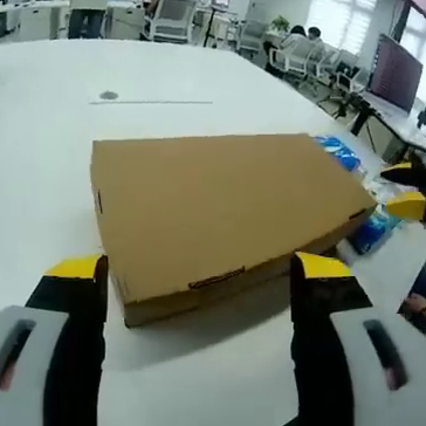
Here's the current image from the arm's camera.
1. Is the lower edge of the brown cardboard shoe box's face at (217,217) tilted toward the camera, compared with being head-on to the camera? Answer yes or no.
Yes.
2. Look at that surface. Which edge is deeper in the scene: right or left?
Right.
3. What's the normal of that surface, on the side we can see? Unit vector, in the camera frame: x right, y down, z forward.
x=0.26, y=-0.61, z=-0.74
